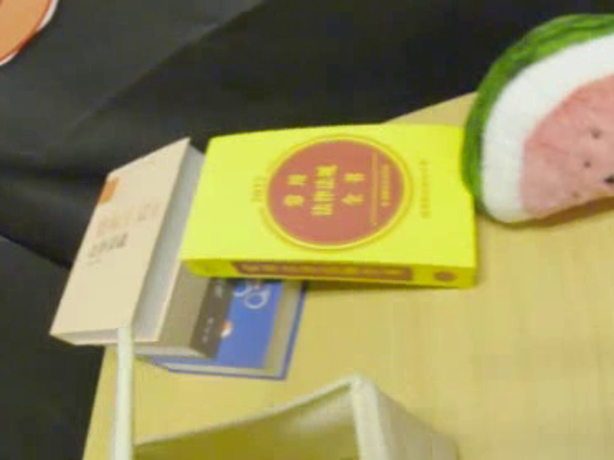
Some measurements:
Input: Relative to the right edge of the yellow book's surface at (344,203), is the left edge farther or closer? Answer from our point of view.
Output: farther
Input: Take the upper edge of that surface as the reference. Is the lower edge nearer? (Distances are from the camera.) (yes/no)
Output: yes
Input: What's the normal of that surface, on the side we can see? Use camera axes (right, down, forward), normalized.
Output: (-0.26, -0.53, -0.81)
